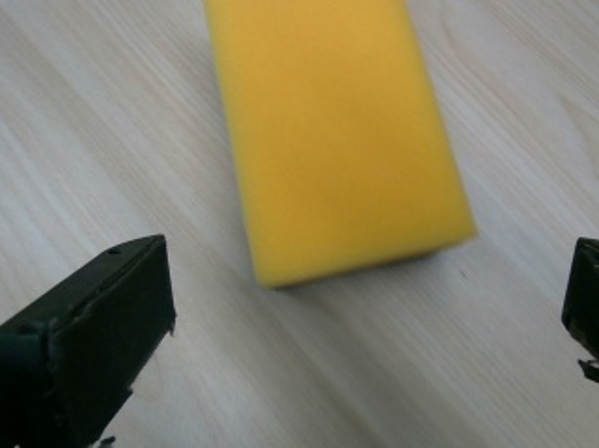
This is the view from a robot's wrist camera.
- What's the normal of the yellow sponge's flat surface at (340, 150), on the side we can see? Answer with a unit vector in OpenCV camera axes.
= [-0.04, -0.17, -0.98]
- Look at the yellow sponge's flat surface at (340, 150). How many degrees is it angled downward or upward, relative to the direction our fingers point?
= up by 28 deg
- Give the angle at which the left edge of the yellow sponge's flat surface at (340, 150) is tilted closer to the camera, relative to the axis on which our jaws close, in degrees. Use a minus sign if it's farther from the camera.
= 2
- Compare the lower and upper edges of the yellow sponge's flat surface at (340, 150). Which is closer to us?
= lower
